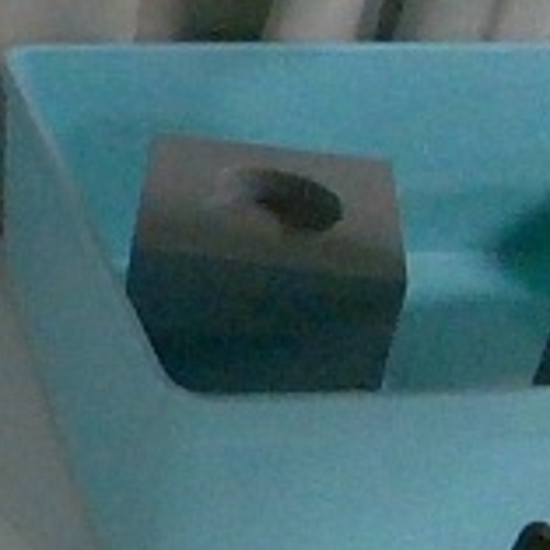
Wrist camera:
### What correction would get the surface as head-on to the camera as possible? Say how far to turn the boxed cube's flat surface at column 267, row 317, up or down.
turn it 30° up

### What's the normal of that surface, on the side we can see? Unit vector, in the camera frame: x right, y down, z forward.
(-0.04, 0.47, -0.88)

